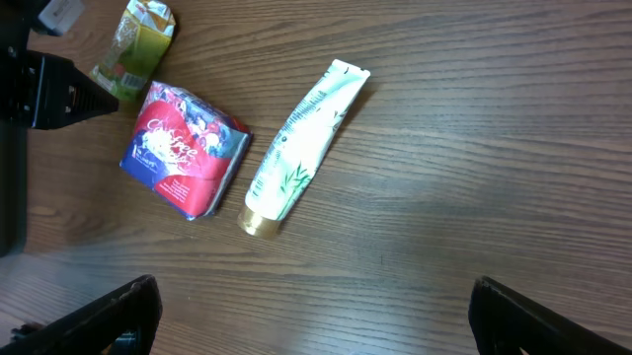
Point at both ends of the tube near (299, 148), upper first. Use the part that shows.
(351, 60) and (249, 233)

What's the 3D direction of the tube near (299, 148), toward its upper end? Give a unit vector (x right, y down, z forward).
x=0.52, y=-0.85, z=-0.14

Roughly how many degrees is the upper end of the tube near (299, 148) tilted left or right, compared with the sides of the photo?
31 deg right.

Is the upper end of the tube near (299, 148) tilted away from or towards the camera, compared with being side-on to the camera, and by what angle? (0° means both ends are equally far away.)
6 deg towards the camera.

